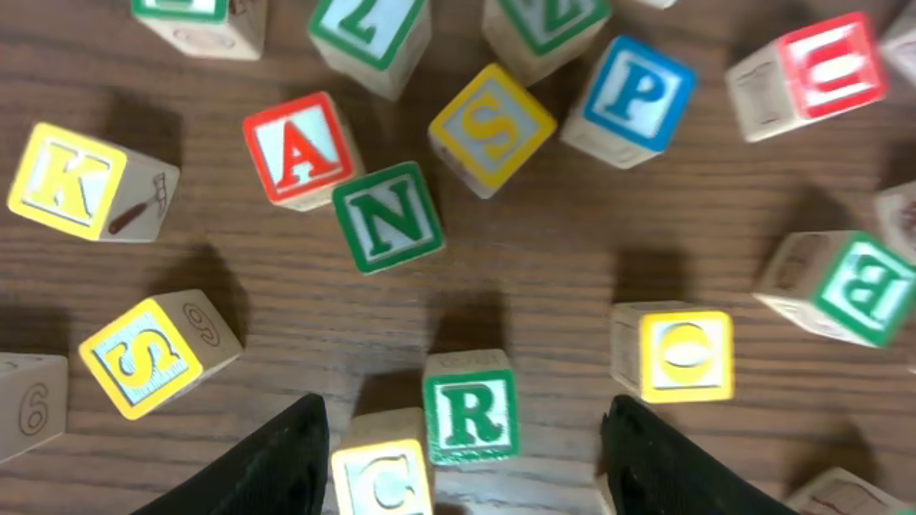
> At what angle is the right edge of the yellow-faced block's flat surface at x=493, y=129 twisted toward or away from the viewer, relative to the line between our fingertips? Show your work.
Normal (right, down, forward): x=0.06, y=0.01, z=-1.00
Line between the fingertips: x=1.00, y=0.01, z=-0.01
Result: away from the viewer by 4 degrees
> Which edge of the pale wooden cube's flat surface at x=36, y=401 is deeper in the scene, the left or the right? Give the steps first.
Normal (right, down, forward): x=1.00, y=0.04, z=0.01
Result: the right edge
